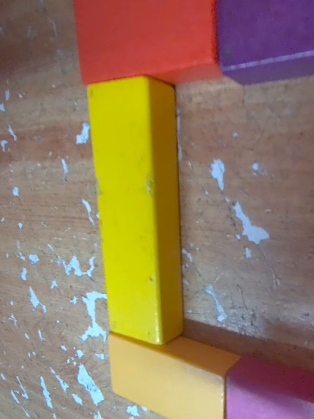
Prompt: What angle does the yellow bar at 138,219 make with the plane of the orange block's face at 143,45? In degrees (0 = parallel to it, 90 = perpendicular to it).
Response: 1 deg.

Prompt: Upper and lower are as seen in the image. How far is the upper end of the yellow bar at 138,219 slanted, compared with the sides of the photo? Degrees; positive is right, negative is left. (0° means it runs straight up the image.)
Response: -3

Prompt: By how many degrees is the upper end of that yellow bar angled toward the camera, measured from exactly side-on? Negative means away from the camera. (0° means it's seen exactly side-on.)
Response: 6

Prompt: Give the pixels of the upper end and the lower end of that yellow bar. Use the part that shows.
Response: 130,75 and 145,346

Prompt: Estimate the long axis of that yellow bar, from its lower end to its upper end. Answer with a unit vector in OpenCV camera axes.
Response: (-0.01, -1.00, -0.06)

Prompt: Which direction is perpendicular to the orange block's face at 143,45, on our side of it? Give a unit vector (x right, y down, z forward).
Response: (-0.69, 0.07, -0.72)

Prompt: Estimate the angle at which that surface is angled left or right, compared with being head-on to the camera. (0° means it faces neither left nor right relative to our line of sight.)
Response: 45 deg left.

